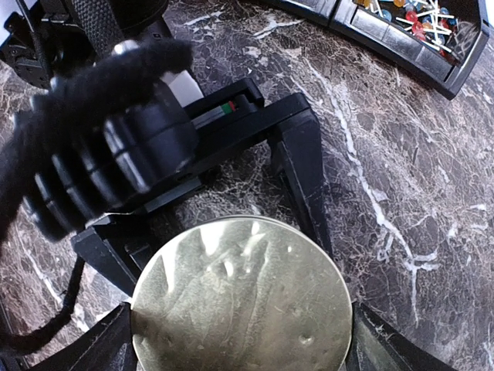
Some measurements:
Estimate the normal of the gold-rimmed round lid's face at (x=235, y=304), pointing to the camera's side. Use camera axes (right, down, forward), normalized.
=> (-0.02, -0.25, -0.97)
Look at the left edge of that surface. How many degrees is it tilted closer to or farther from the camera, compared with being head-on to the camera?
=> farther from the camera by 4 deg
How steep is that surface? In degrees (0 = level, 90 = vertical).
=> 1 deg
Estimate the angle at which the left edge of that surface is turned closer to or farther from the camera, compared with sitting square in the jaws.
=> farther from the camera by 2 deg
